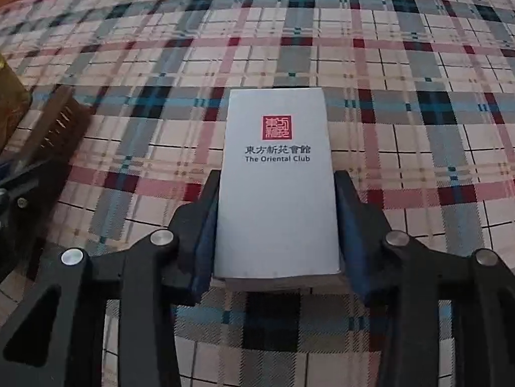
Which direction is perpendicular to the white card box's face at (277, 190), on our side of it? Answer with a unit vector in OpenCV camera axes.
(-0.09, -0.34, -0.93)
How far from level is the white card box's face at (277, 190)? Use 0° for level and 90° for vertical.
3 degrees
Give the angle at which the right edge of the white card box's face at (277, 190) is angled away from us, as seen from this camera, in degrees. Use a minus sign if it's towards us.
-2
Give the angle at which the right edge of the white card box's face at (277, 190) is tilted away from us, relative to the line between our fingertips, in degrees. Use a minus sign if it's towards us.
-2
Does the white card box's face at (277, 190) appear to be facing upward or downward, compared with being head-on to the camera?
Up
